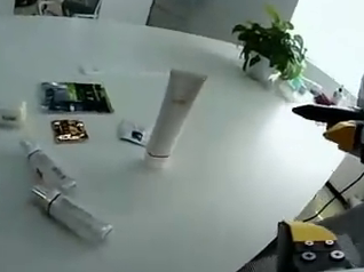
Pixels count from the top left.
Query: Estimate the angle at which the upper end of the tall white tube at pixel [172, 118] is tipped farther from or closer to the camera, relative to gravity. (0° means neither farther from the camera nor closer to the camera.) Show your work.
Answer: Ends: upper [190, 70]; lower [152, 166]
Axis, lower to upper (right, down, forward): (0.34, -0.77, -0.54)
Up: (0.36, -0.75, -0.56)
Result: 1 deg farther
